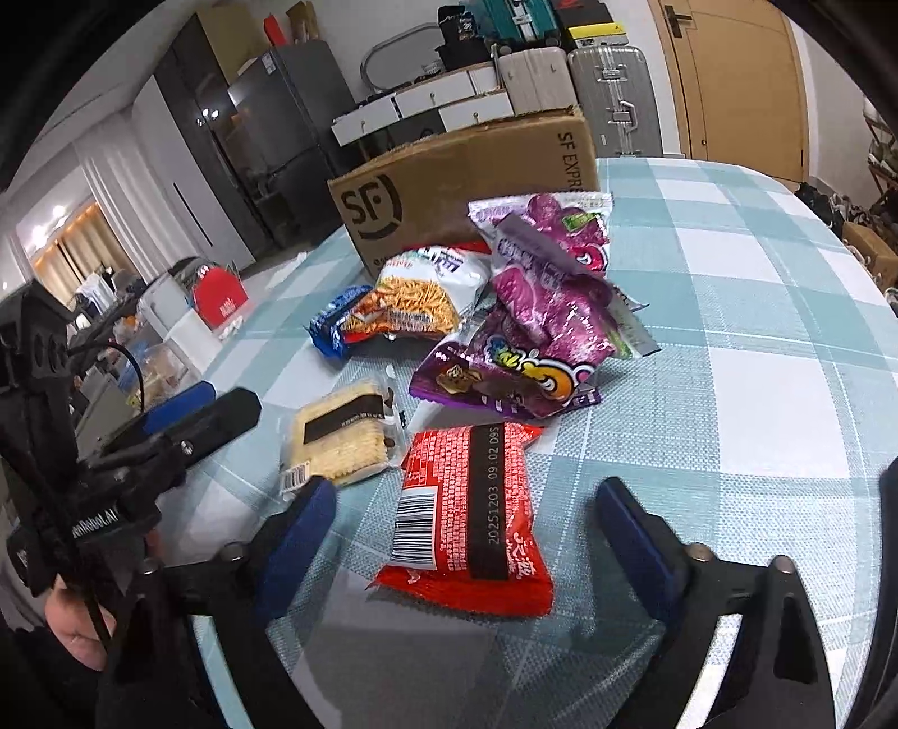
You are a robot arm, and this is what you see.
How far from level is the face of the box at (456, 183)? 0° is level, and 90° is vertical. 88°
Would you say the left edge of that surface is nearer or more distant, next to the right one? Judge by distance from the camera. More distant
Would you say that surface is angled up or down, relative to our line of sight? Down
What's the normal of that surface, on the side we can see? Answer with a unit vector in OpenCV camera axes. x=-0.33, y=0.70, z=-0.63
